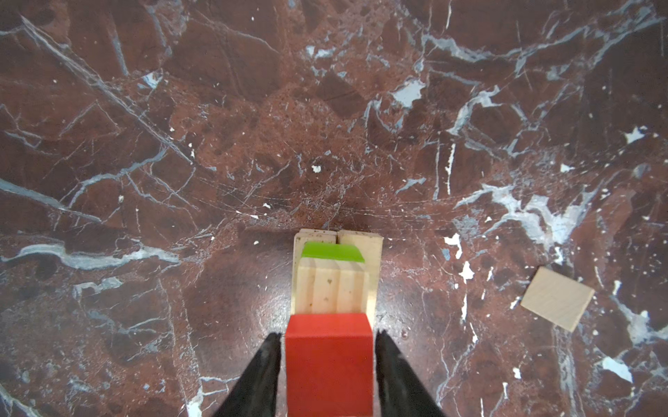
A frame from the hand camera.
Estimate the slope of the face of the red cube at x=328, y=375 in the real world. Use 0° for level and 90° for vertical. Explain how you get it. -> Normal (right, down, forward): (0.05, 0.06, -1.00)
Up: (0.03, 0.07, -1.00)
Result: 1°.
